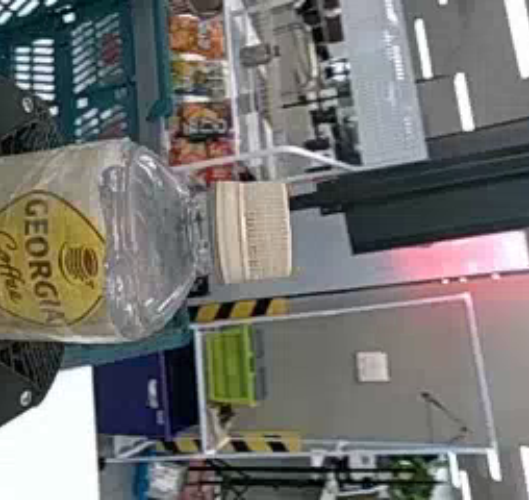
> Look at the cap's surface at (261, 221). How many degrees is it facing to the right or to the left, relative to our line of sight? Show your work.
Normal (right, down, forward): (0.35, -0.04, -0.93)
Result: 20 degrees right
